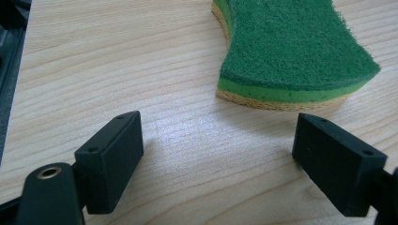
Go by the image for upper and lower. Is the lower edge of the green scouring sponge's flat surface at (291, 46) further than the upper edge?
no

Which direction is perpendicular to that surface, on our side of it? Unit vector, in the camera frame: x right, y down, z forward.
(-0.02, -0.42, -0.91)

